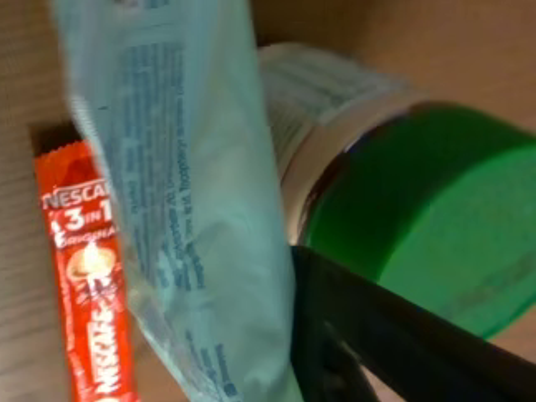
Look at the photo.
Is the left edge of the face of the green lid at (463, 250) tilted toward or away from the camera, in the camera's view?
toward
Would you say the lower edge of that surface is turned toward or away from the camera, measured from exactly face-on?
away
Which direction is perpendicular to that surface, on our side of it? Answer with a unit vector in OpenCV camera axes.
x=0.60, y=0.47, z=-0.65
